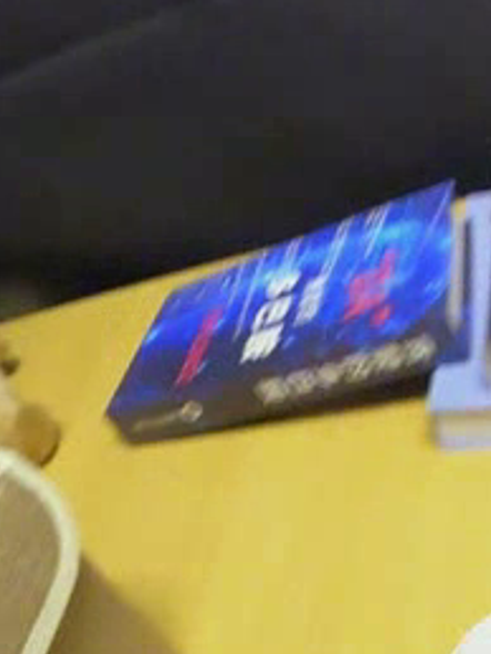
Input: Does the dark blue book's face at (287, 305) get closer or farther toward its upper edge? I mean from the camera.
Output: farther
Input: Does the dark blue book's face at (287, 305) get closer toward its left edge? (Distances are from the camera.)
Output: no
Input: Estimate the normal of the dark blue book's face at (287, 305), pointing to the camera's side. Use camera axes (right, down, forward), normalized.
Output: (-0.53, -0.74, -0.43)
